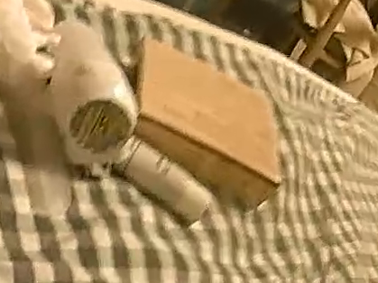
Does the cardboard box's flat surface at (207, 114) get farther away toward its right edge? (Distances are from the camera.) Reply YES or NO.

YES

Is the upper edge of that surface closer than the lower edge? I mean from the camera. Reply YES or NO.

NO

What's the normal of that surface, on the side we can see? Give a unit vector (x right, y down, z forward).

x=0.49, y=-0.57, z=-0.66

